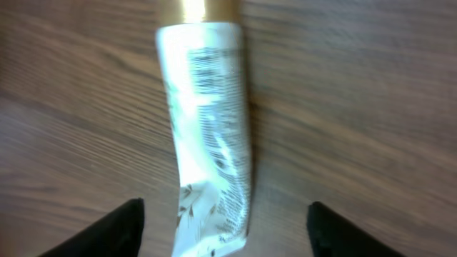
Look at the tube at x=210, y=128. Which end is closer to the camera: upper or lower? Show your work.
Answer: Ends: upper x=204, y=0; lower x=217, y=256
Axis, lower to upper (right, down, forward): x=-0.02, y=-0.93, z=-0.37
Result: upper
